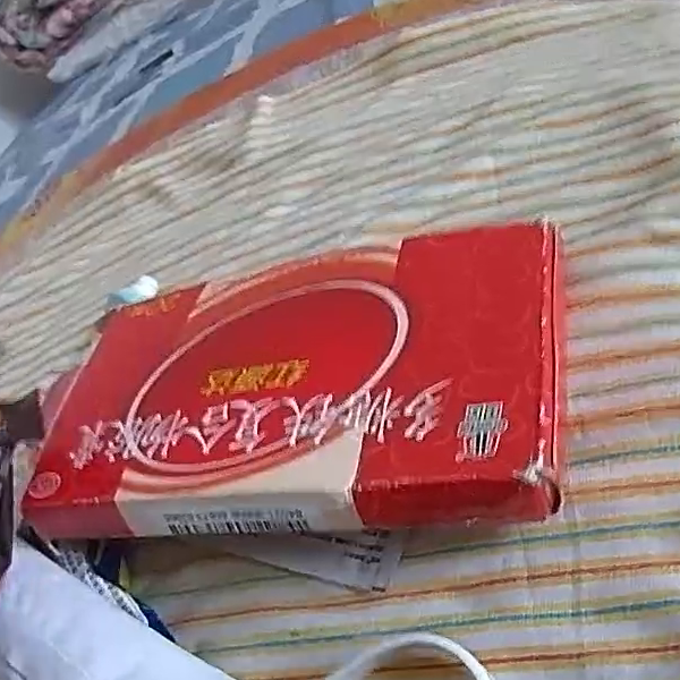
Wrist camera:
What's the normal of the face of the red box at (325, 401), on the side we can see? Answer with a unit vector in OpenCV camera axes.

(-0.34, -0.65, -0.68)

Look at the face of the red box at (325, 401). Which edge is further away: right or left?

left

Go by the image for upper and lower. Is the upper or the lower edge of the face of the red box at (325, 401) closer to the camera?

lower

